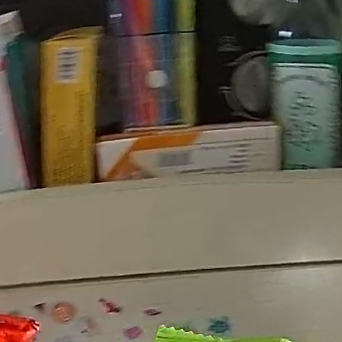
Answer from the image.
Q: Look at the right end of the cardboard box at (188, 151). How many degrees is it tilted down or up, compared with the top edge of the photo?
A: 4 degrees up
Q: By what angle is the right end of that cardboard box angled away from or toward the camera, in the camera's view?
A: 5 degrees away from the camera
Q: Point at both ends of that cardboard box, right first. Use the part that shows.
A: (280, 146) and (95, 160)
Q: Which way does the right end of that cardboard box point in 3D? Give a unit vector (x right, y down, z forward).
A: (1.00, -0.08, 0.06)
